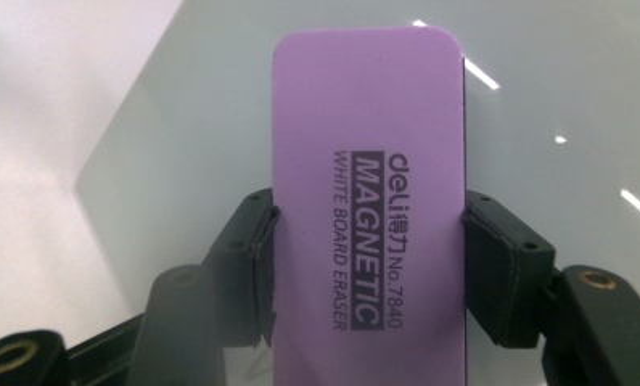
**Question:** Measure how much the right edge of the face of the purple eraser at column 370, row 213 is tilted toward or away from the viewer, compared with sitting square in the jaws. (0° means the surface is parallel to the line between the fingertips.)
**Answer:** Toward by 6°.

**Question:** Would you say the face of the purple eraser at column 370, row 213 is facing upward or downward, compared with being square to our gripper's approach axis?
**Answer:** Up.

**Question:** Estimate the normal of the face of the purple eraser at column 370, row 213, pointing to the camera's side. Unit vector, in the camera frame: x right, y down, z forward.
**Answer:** (-0.14, -0.01, -0.99)

